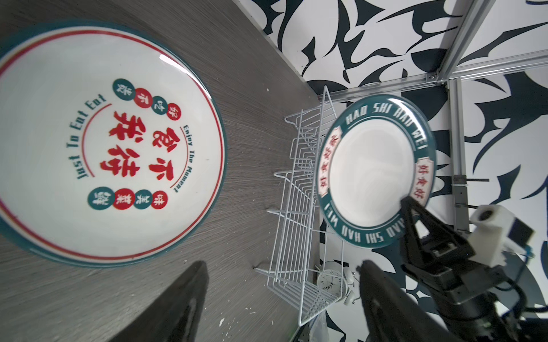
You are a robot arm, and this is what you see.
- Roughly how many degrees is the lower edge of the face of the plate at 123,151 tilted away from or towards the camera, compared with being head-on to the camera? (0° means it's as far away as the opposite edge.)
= towards the camera by 3°
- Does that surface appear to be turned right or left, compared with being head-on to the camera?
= right
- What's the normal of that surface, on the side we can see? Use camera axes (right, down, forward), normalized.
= [0.87, 0.00, -0.50]
